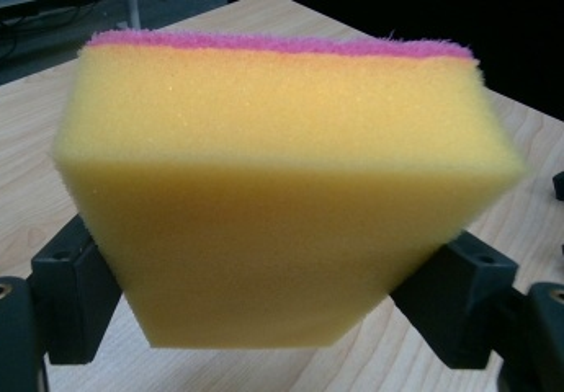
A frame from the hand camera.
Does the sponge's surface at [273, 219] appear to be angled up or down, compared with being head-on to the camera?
Down
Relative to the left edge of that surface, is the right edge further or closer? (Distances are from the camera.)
Further
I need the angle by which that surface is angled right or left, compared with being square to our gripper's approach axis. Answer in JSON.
{"direction": "none", "degrees": 0}
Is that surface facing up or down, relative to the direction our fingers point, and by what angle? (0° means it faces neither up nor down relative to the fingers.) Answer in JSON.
{"direction": "down", "degrees": 37}
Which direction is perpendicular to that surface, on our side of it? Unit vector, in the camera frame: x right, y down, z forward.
(0.10, 0.81, -0.58)
